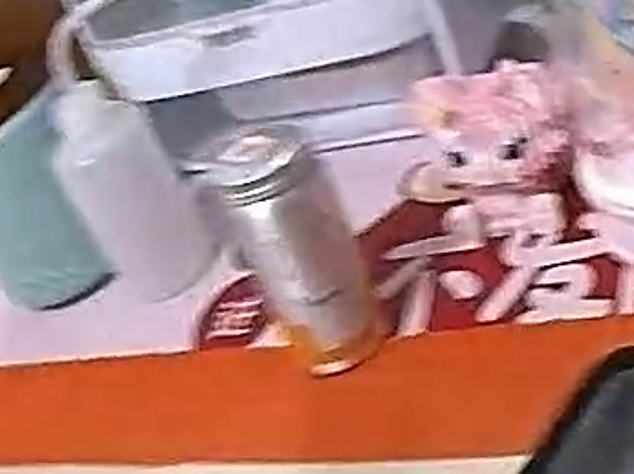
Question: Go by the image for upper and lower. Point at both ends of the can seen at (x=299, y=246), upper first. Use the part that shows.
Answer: (x=244, y=127) and (x=358, y=363)

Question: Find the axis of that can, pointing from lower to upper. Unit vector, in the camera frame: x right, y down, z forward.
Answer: [-0.41, -0.82, -0.39]

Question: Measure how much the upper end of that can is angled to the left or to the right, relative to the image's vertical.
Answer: 26° left.

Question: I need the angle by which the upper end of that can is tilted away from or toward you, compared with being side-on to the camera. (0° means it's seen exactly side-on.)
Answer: 23° toward.

